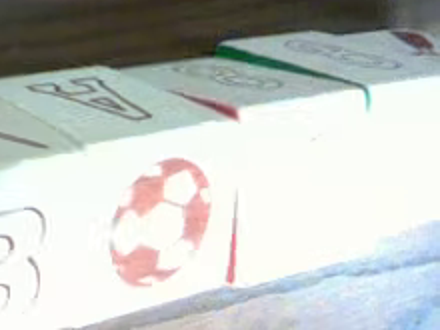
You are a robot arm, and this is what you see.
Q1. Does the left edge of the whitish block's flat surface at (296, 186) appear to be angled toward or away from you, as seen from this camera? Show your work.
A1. Normal (right, down, forward): x=0.76, y=0.34, z=-0.56
Result: Toward.

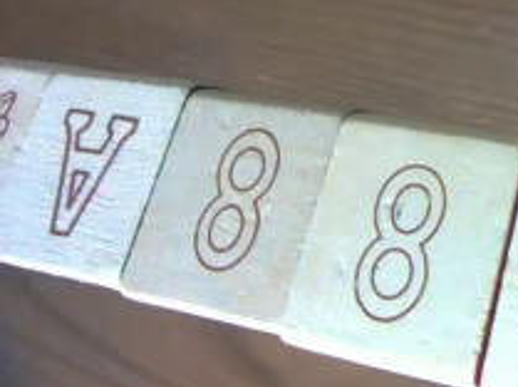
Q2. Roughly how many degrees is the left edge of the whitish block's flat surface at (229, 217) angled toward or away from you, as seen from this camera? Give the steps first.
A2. Normal (right, down, forward): x=-0.74, y=-0.12, z=-0.66
Result: 49 deg away.

